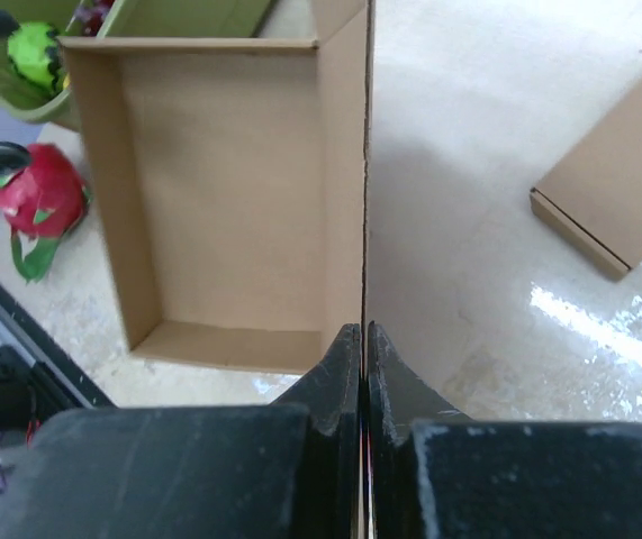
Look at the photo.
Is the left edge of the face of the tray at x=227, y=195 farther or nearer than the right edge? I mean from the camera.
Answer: Farther
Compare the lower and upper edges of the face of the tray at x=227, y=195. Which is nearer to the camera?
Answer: The upper edge
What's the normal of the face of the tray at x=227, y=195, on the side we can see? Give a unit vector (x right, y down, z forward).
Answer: (-0.25, 0.38, -0.89)
